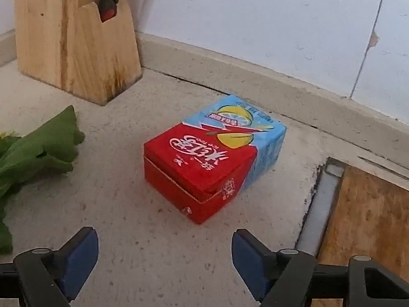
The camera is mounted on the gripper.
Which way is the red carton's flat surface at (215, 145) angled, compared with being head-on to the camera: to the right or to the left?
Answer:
right
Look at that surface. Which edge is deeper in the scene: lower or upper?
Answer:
the upper edge
